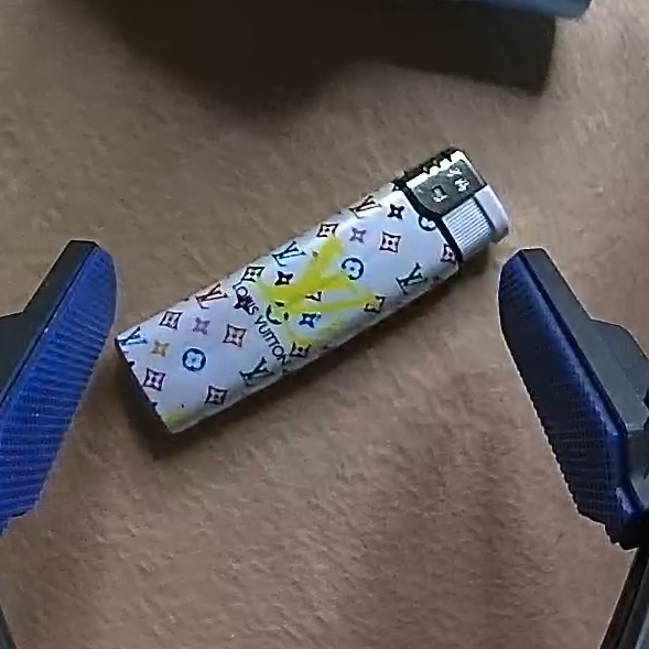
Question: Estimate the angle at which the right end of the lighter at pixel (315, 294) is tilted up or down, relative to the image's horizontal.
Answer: Up by 30°

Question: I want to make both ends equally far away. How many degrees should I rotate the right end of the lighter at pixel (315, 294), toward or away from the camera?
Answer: Turn it toward the camera by 8°

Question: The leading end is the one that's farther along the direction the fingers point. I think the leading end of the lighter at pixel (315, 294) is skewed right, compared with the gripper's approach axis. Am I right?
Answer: Yes

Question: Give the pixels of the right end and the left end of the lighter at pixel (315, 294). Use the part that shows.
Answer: (490, 186) and (135, 392)

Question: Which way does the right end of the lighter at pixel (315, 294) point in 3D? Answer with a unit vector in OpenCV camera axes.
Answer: (0.85, -0.51, 0.11)

